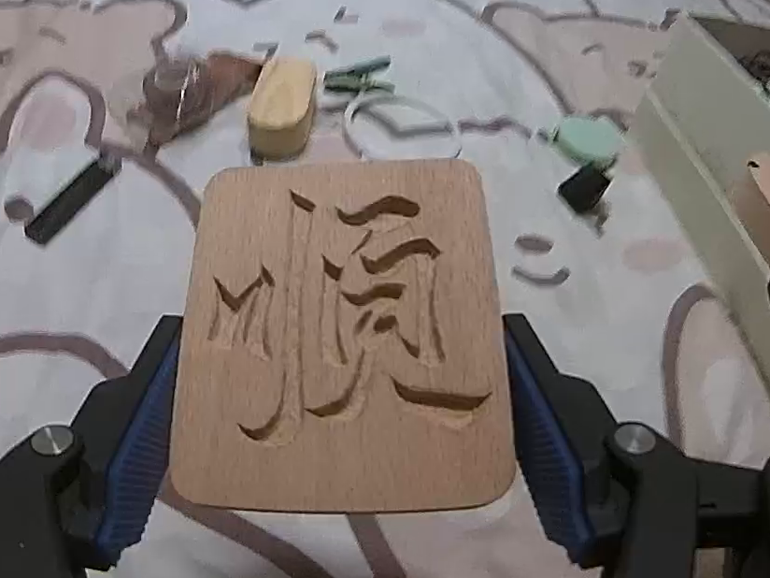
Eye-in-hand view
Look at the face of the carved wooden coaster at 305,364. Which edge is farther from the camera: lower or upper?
The upper edge

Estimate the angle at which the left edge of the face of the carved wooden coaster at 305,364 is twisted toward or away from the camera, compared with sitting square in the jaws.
4 degrees away from the camera

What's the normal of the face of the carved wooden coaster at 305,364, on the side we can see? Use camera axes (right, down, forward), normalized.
[0.01, -0.43, -0.90]

